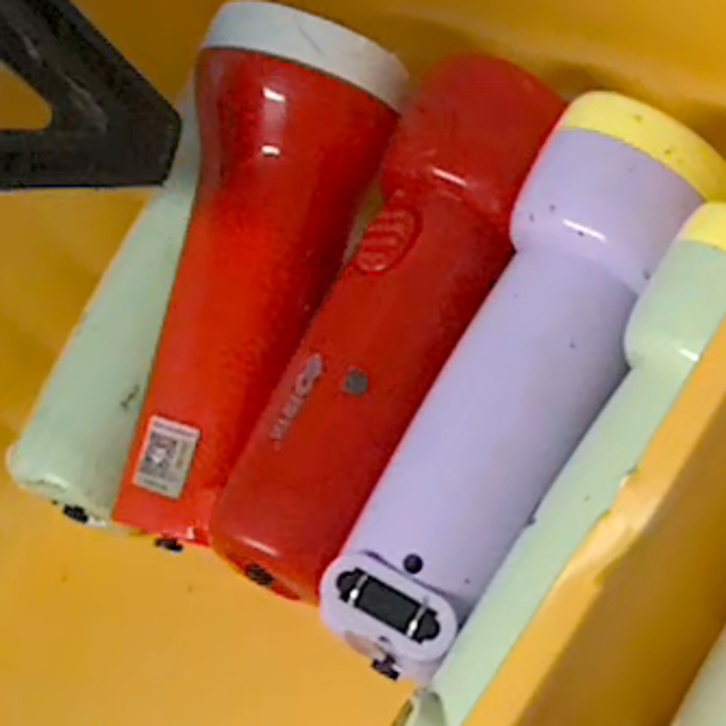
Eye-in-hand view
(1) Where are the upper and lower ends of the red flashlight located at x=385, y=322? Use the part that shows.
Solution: x=513, y=63 and x=258, y=583
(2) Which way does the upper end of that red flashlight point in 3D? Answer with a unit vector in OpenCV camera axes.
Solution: (0.44, -0.85, 0.29)
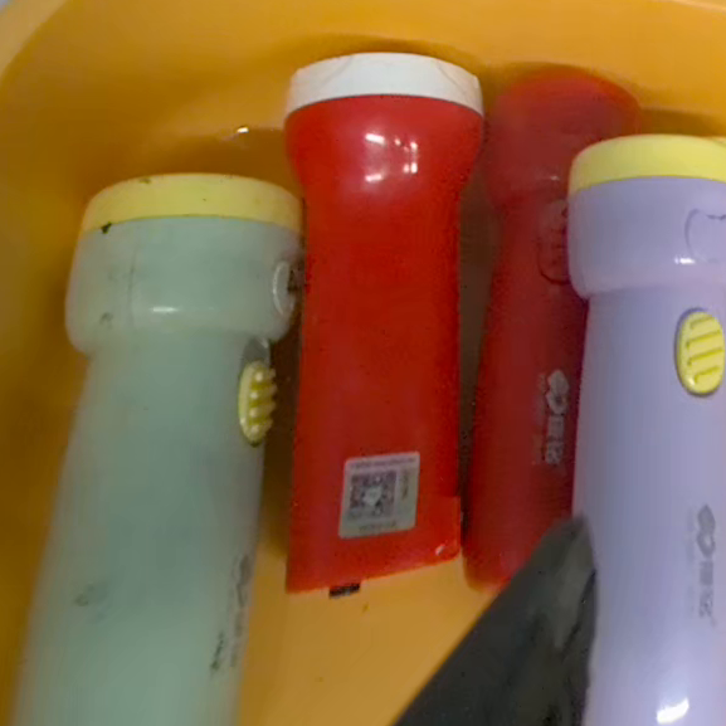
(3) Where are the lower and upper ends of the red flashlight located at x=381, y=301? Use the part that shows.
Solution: x=370, y=581 and x=392, y=53
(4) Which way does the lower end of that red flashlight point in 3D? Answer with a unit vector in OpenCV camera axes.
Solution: (0.03, 1.00, -0.05)
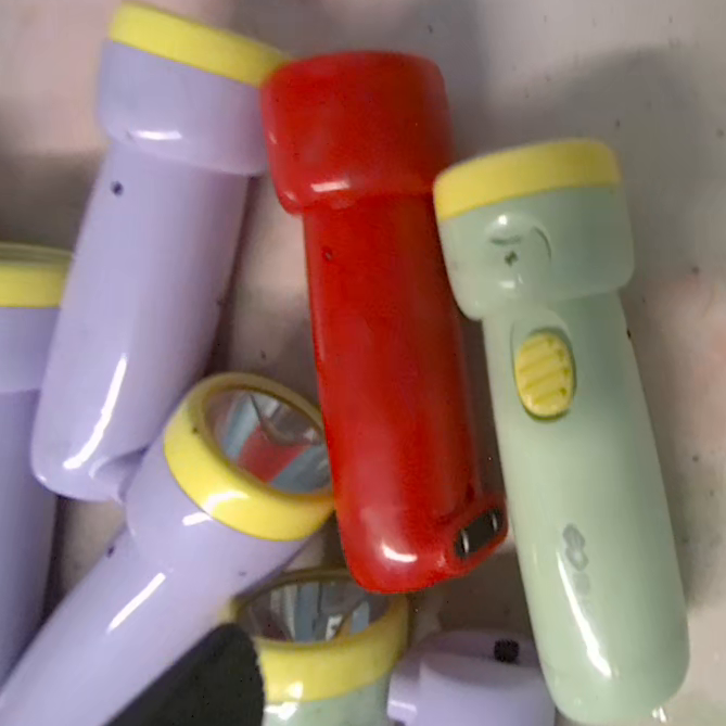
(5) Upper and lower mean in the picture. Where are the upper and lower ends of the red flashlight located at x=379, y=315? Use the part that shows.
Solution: x=340, y=53 and x=422, y=588
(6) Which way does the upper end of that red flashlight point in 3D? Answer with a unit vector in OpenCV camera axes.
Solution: (-0.18, -0.98, -0.07)
